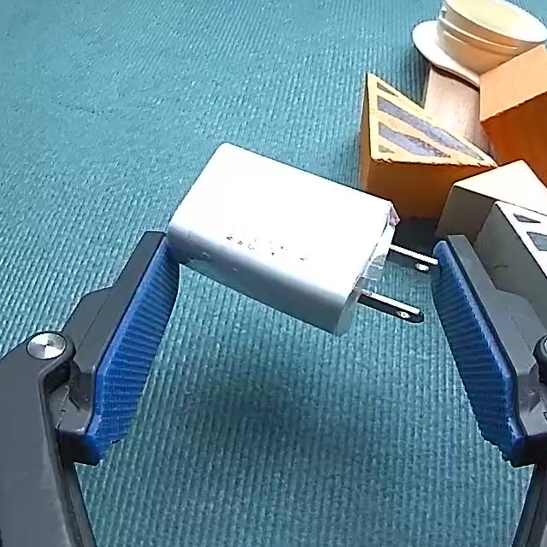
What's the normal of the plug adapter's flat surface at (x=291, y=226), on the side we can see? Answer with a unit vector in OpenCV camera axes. [-0.06, -0.37, -0.93]
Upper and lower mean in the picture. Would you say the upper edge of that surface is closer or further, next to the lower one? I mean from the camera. further
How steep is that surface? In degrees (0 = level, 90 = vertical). 7 degrees
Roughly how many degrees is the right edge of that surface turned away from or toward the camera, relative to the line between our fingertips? toward by 2 degrees
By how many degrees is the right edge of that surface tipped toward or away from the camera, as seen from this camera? toward by 2 degrees
